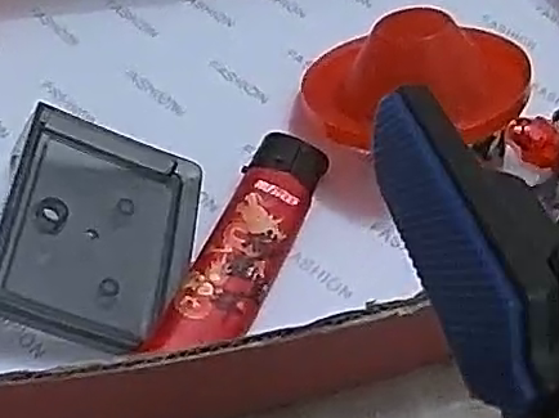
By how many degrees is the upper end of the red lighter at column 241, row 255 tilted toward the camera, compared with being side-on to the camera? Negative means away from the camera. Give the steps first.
Ends: upper column 301, row 139; lower column 176, row 369
Axis, lower to upper (right, down, forward): (0.34, -0.72, 0.61)
Result: -34
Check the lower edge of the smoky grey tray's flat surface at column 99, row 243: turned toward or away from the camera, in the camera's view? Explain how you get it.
Normal (right, down, forward): (0.53, -0.41, -0.74)
Result: toward
